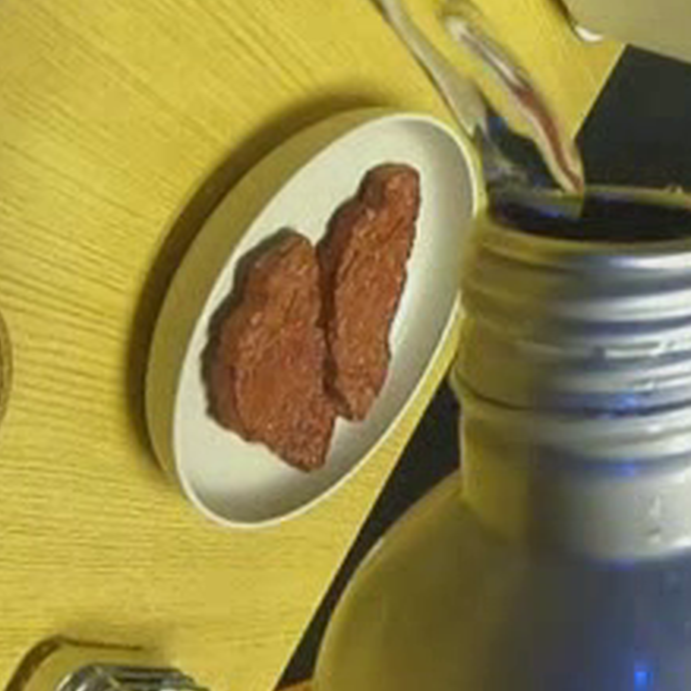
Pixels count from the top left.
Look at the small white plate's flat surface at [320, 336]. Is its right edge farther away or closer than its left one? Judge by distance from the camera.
Farther away

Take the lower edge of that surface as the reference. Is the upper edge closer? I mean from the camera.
Yes

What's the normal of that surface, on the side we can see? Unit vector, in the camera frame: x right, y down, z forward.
[0.82, 0.33, -0.47]

